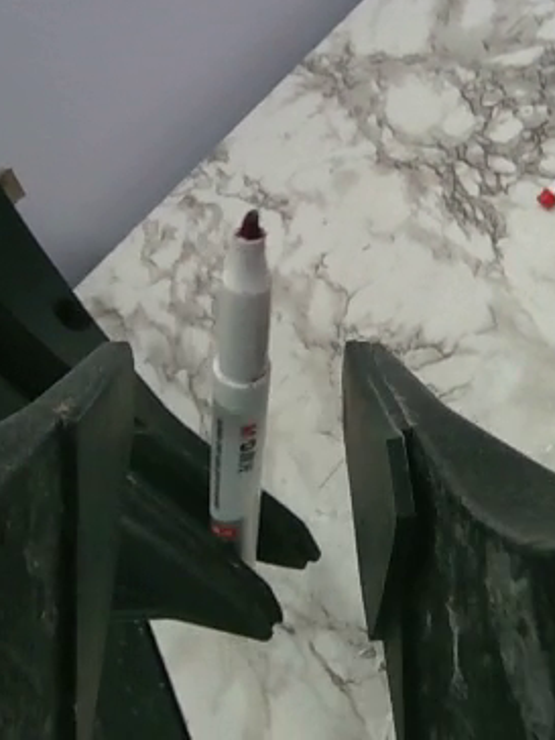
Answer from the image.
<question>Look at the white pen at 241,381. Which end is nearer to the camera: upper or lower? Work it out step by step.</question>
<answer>Ends: upper 248,212; lower 233,561
Axis, lower to upper (right, down, forward): [0.06, -0.66, -0.75]
Result: upper</answer>
